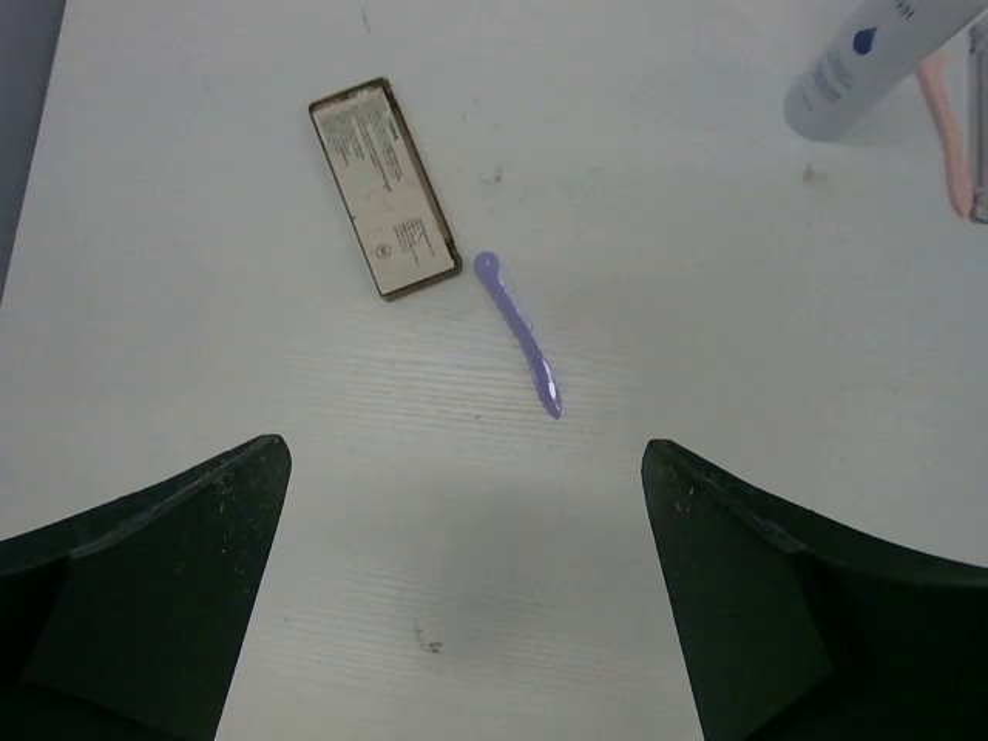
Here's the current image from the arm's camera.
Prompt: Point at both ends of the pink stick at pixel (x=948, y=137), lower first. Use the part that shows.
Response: (x=967, y=216) and (x=929, y=56)

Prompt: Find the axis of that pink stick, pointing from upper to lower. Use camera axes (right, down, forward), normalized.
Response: (0.14, 0.98, -0.13)

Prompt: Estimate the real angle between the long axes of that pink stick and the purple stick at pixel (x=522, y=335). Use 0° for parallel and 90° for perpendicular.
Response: 19°

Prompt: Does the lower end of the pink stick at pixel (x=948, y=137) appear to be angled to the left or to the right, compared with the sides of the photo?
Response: right

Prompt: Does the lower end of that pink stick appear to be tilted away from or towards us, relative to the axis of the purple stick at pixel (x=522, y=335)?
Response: towards

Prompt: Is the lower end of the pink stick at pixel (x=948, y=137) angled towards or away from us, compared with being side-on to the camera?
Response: towards

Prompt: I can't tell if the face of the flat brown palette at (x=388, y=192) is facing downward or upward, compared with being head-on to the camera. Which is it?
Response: up

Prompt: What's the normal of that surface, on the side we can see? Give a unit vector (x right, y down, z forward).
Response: (0.00, -0.13, -0.99)

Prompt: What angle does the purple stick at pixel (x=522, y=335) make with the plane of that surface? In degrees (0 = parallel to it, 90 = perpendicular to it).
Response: 0°

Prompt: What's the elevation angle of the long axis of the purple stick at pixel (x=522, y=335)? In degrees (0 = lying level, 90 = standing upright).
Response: 0°

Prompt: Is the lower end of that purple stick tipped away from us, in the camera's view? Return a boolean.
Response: false

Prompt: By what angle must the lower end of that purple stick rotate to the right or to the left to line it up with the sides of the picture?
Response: turn it 28° left

